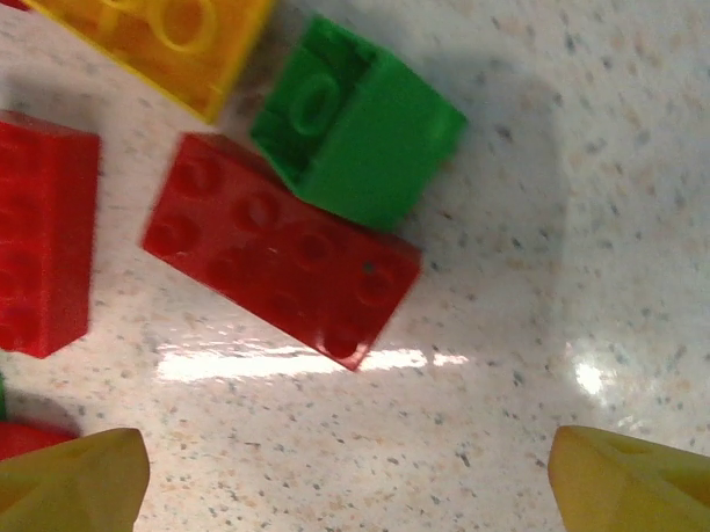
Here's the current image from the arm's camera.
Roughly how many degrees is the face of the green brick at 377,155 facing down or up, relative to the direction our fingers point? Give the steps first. Normal (right, down, forward): [0.47, 0.53, -0.70]
Fingers: [-0.02, -0.41, 0.91]
Result: 13° down
